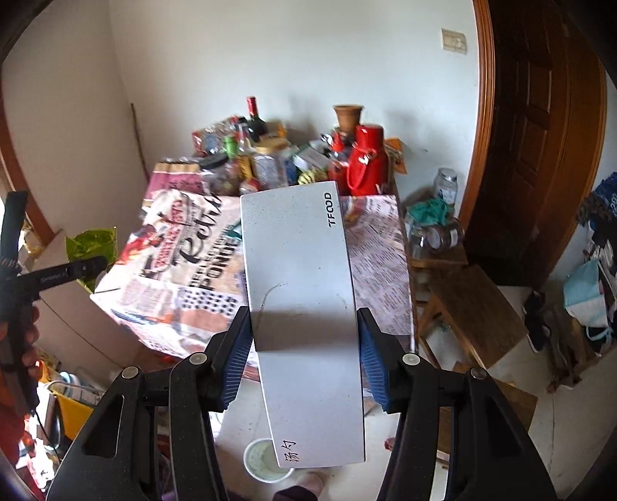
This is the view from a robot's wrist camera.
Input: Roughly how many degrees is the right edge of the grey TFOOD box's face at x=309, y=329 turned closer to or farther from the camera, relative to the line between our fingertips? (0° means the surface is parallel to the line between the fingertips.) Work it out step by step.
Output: Normal (right, down, forward): [-0.07, -0.09, -0.99]
Line between the fingertips: [1.00, 0.00, 0.03]
Result: 6° closer
